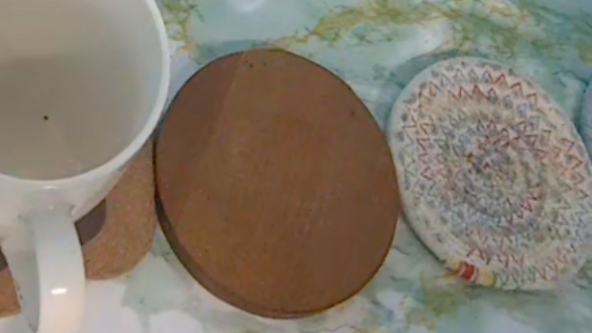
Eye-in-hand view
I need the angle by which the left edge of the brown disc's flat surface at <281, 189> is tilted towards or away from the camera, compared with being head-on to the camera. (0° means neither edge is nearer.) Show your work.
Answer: Normal (right, down, forward): [0.38, -0.34, -0.86]
Result: 22° towards the camera.
